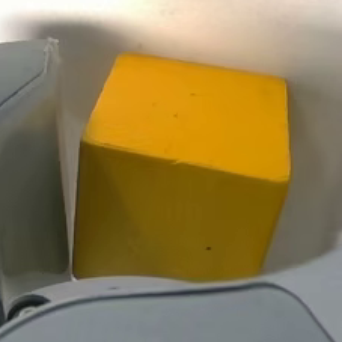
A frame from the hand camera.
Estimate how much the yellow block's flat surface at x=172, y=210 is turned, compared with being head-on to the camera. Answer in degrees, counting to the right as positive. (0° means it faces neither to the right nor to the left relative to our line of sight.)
-9
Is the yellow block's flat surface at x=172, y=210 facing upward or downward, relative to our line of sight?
Downward
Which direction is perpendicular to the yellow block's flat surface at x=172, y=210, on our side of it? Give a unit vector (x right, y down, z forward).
[-0.13, 0.53, -0.84]
